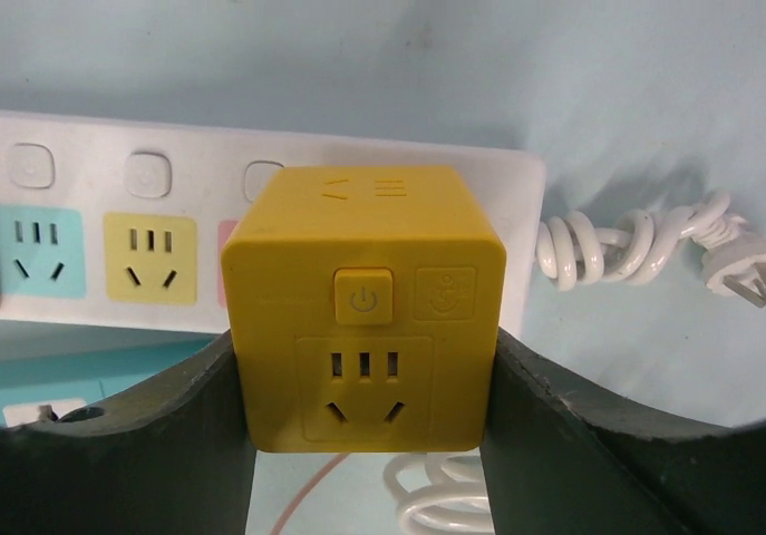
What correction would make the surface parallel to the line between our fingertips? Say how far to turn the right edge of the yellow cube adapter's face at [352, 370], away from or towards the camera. 0 deg.
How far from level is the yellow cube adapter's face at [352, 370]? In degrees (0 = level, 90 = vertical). 9 deg.
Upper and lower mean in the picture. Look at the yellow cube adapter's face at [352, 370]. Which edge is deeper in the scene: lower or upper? Lower.
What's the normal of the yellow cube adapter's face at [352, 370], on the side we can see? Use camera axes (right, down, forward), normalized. x=0.03, y=0.37, z=-0.93
